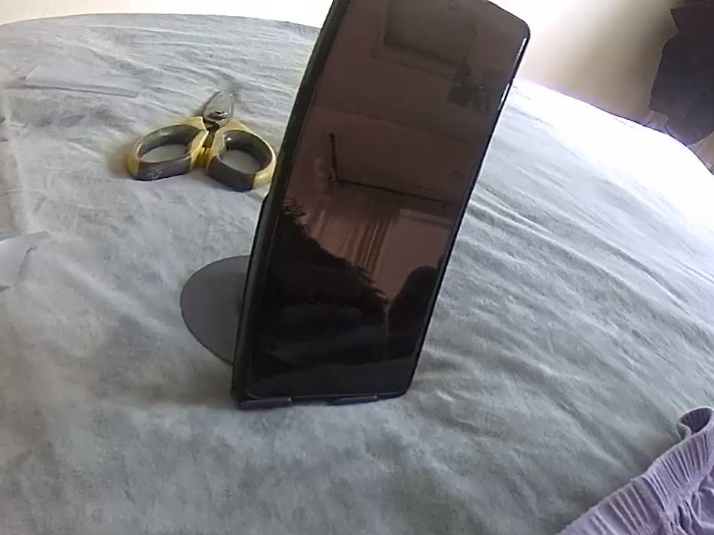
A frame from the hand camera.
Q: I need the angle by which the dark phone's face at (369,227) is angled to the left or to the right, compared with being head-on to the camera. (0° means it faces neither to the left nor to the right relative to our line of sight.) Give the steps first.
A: Normal (right, down, forward): x=0.44, y=0.24, z=-0.86
Result: 28 degrees right.
